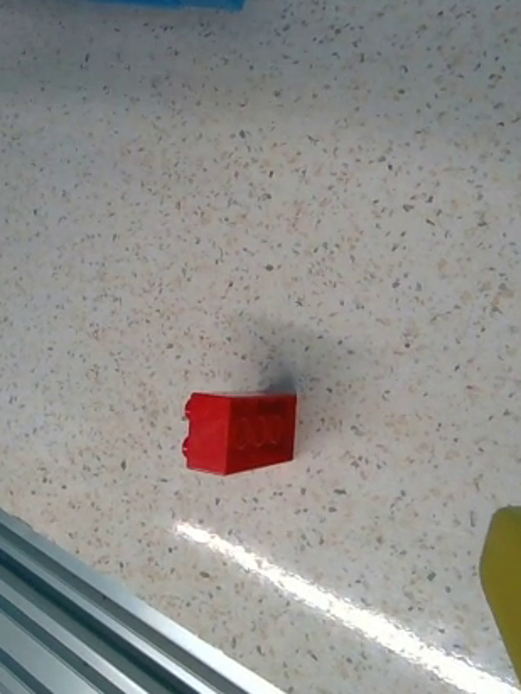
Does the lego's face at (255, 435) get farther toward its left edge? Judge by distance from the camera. no
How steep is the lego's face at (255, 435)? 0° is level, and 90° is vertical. 87 degrees
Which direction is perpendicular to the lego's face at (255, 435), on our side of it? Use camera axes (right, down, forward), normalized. (0.87, 0.05, -0.50)
